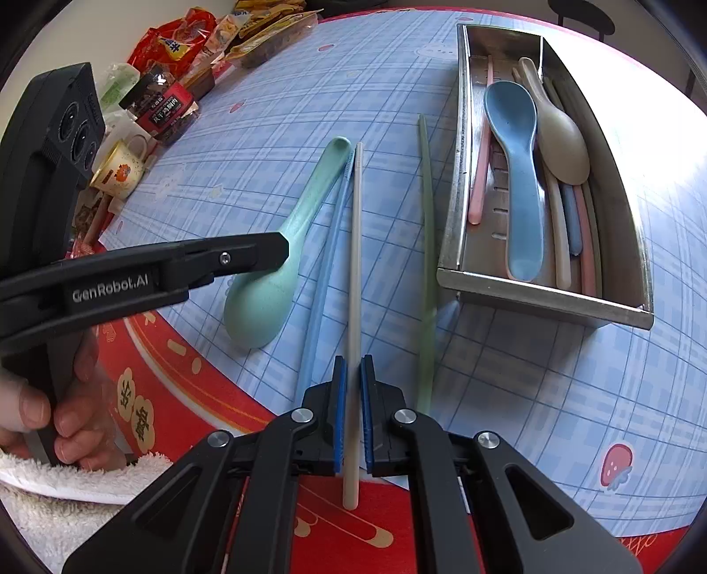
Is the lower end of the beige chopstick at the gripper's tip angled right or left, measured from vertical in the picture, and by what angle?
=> left by 1 degree
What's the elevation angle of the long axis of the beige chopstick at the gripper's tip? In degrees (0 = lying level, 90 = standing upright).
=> 2 degrees
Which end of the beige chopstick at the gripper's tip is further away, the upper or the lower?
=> upper
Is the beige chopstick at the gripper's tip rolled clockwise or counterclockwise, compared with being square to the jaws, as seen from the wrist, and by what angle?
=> clockwise by 1 degree
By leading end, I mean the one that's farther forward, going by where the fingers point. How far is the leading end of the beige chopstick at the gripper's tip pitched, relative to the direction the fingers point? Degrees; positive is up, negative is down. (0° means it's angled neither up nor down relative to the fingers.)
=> 56
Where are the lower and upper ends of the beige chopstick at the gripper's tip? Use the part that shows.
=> [350, 510] and [357, 142]
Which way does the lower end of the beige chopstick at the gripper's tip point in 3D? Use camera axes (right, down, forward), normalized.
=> [-0.02, 0.94, -0.35]
